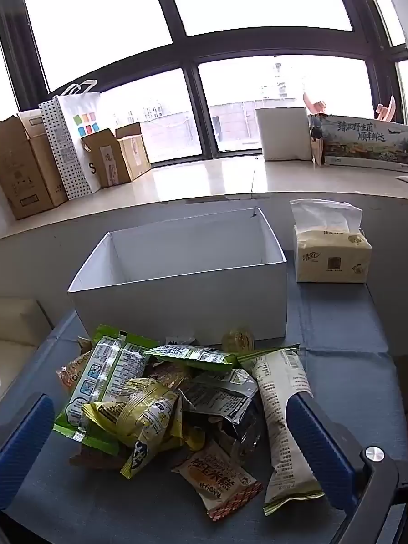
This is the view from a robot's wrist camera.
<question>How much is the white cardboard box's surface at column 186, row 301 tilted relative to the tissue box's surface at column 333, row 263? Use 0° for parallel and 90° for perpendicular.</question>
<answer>12°.</answer>
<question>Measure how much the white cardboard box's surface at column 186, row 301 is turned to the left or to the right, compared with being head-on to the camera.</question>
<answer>Left by 4°.</answer>
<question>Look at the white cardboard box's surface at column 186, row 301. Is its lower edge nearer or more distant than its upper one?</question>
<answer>More distant.</answer>
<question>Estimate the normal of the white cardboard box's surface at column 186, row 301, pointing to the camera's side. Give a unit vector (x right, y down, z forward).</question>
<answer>[0.00, 0.51, -0.86]</answer>
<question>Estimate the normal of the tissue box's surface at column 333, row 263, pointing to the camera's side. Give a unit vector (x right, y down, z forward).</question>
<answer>[-0.21, 0.53, -0.82]</answer>
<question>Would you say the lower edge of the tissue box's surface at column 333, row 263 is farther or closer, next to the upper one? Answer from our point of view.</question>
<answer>Farther.</answer>
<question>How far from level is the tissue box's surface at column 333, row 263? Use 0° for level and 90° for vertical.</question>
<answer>89°.</answer>
